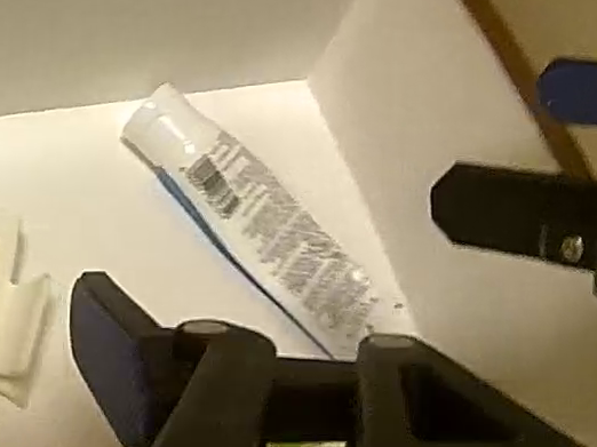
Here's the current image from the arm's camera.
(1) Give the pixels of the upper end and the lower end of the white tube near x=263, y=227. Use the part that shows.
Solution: x=142, y=104 and x=380, y=353
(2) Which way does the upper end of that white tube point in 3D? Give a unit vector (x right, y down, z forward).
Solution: (-0.68, -0.69, -0.25)
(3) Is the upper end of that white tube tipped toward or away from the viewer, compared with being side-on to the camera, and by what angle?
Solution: 14 deg toward the viewer
